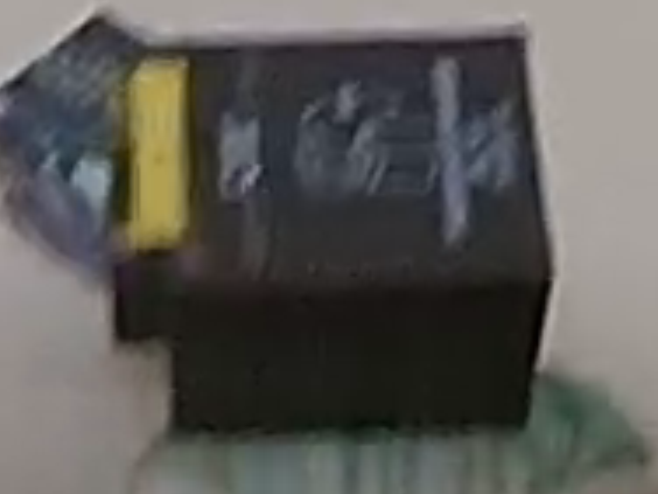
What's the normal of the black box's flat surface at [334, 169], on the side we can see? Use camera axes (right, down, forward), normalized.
[0.02, -0.52, -0.85]
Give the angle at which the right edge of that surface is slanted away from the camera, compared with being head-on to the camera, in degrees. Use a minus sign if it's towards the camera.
2
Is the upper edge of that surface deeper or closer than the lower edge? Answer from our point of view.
Deeper
